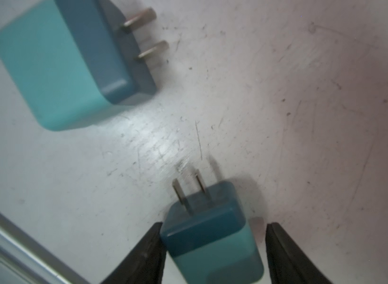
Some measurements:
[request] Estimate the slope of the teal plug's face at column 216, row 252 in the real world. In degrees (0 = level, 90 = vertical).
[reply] 3 degrees
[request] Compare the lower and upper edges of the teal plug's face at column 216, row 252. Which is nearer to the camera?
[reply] upper
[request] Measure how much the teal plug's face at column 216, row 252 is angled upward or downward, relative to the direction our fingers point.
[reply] up by 13 degrees
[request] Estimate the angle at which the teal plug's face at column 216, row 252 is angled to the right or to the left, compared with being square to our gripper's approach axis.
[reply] right by 3 degrees
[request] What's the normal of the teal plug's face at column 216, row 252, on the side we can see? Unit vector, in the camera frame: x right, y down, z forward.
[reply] (-0.12, 0.23, -0.97)
